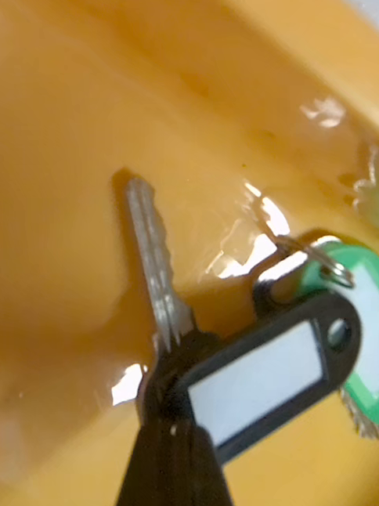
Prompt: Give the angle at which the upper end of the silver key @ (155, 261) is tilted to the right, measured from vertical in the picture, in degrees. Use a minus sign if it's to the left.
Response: -14

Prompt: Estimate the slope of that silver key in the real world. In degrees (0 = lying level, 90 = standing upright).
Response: 0 degrees

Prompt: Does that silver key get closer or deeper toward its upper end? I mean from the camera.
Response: closer

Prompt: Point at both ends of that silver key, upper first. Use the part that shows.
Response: (134, 177) and (178, 350)

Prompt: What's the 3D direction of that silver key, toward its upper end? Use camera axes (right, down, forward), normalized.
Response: [-0.22, -0.87, -0.43]

